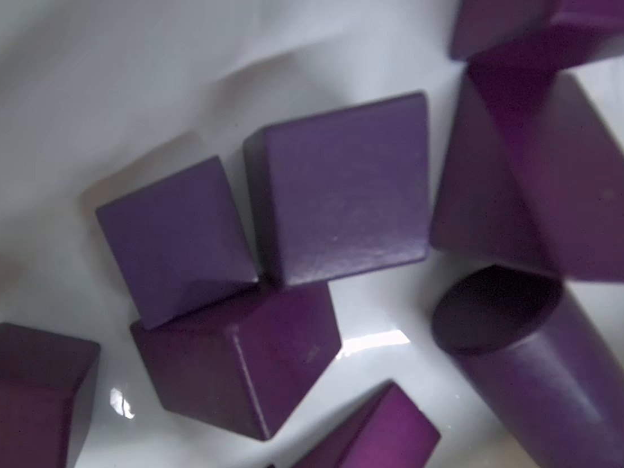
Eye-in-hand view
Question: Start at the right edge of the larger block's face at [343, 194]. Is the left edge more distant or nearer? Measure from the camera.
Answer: Nearer

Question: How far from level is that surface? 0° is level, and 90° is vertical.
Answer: 1°

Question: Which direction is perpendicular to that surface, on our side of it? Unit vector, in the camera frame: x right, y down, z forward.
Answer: x=0.25, y=0.12, z=-0.96

